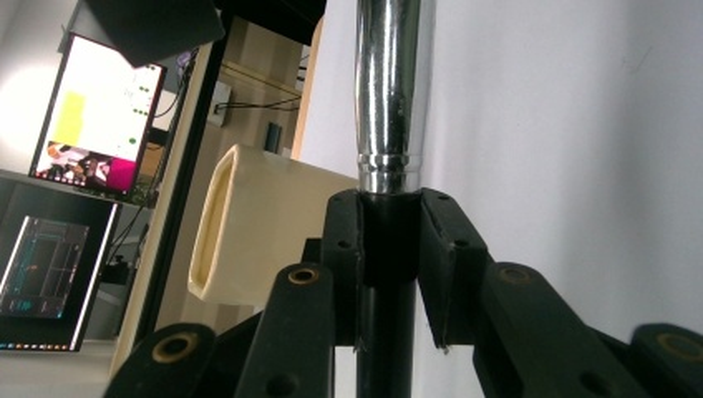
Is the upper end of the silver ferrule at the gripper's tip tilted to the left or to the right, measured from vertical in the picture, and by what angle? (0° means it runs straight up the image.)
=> 2 degrees right
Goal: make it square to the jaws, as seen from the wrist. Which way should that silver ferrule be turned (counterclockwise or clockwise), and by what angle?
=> Turn it 1 degree CCW
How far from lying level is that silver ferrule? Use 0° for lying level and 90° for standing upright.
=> 18 degrees
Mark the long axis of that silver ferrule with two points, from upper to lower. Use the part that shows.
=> (397,0) and (389,193)
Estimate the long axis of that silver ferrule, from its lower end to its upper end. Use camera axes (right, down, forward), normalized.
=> [0.02, -0.97, -0.23]
